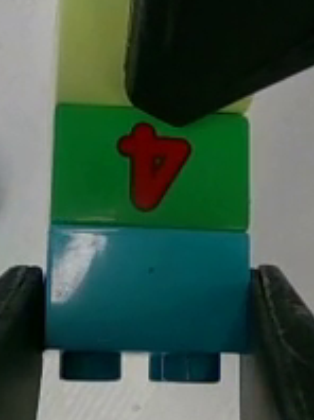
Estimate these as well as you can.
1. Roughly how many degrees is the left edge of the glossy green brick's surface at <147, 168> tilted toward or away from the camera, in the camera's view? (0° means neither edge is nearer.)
5 degrees toward
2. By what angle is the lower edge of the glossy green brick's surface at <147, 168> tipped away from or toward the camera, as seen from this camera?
11 degrees toward
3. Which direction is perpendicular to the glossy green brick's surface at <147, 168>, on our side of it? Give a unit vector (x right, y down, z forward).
[0.10, -0.14, -0.99]
